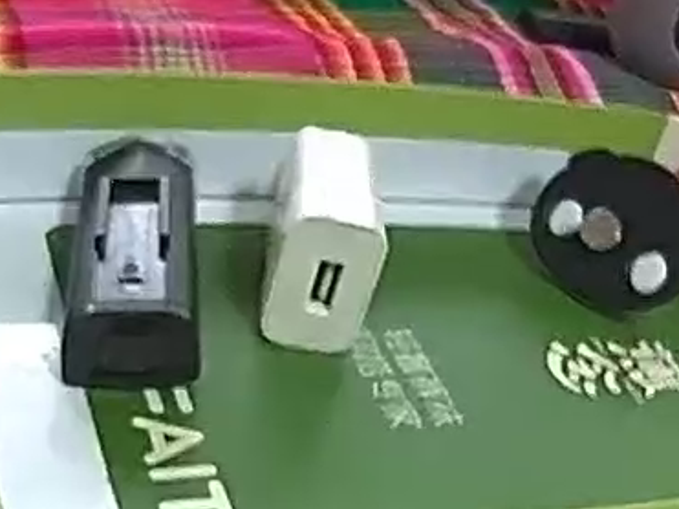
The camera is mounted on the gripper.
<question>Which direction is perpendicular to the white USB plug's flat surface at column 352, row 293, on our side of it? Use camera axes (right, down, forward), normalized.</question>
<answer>x=0.08, y=0.52, z=-0.85</answer>
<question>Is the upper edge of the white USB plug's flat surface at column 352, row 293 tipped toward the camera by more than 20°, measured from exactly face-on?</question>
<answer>yep</answer>
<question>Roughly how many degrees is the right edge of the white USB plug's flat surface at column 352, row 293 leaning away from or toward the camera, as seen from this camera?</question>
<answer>6° away</answer>
